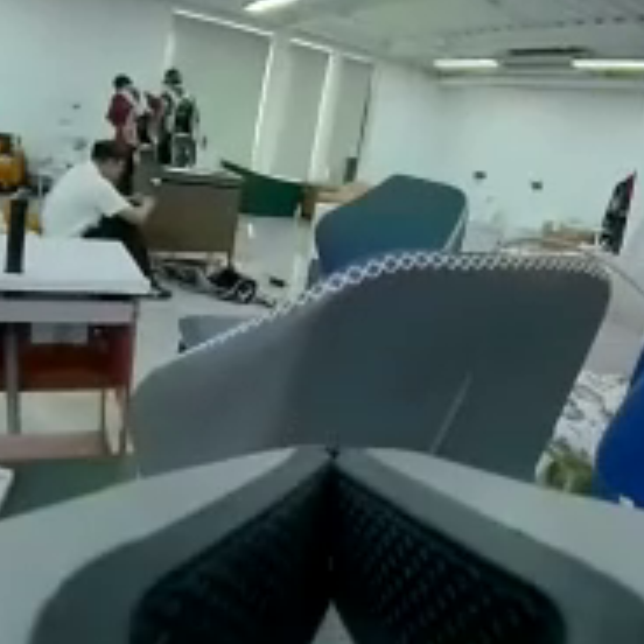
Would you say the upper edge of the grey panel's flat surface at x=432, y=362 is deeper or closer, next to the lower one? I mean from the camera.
Closer
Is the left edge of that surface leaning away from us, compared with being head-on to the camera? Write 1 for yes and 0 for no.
0
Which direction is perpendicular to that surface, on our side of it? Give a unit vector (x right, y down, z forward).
x=0.39, y=0.52, z=-0.76
